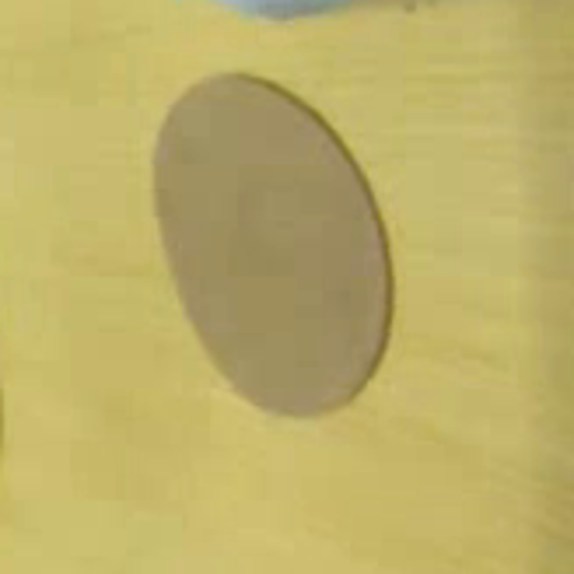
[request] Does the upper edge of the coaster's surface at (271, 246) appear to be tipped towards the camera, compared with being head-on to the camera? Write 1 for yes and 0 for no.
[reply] 1
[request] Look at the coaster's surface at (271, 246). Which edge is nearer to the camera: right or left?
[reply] The right edge
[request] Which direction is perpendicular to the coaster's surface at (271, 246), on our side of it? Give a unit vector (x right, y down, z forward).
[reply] (-0.78, 0.23, -0.58)
